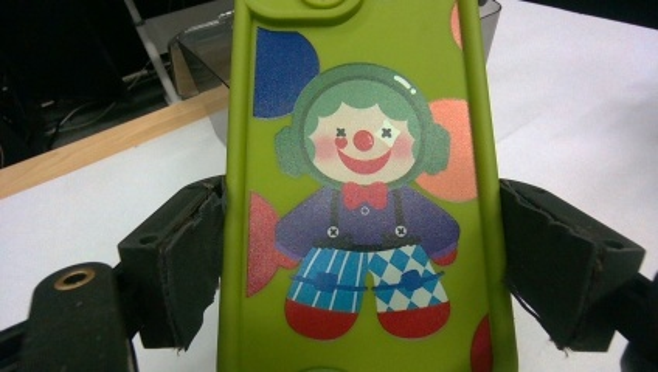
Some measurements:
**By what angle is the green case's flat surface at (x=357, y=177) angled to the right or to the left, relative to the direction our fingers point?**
1 degree left

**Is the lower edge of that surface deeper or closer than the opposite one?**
Closer

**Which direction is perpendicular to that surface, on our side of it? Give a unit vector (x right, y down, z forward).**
x=-0.02, y=-0.17, z=-0.98

